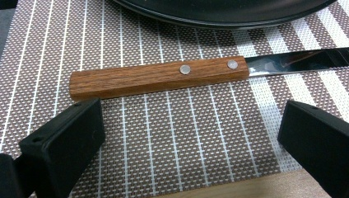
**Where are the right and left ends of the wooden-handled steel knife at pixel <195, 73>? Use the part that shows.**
<348, 55> and <69, 88>

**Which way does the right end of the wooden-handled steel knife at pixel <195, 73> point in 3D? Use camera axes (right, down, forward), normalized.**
x=0.98, y=-0.13, z=0.16

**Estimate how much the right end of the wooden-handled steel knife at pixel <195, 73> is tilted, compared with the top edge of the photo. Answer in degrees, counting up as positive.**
7

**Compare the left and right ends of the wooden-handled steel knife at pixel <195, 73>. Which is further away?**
Right.

